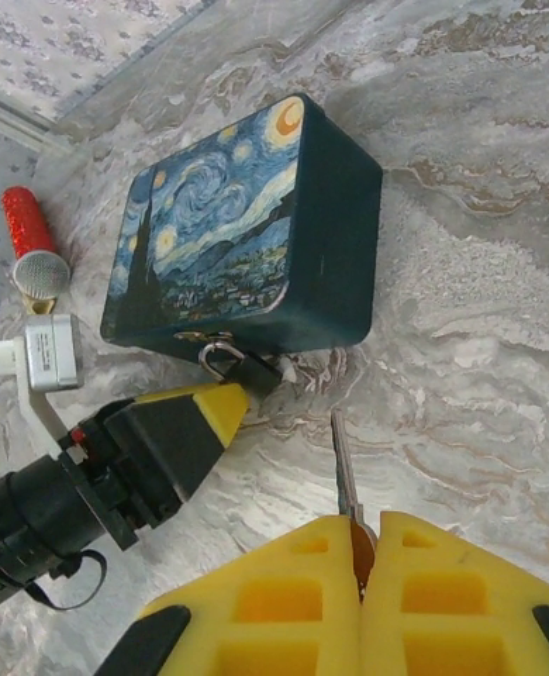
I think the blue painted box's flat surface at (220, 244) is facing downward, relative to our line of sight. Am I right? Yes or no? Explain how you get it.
Normal (right, down, forward): x=-0.70, y=-0.26, z=-0.66
Result: no
